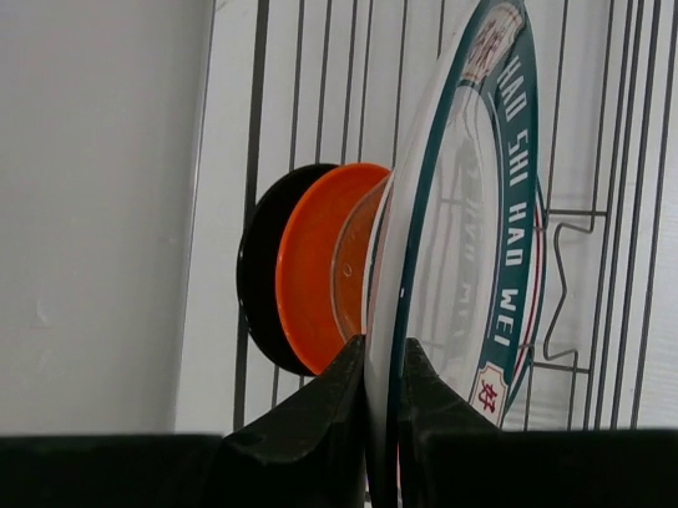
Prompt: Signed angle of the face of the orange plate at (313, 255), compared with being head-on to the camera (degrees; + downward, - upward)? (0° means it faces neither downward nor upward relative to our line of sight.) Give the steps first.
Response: Normal (right, down, forward): [0.58, -0.03, -0.82]
Result: -2

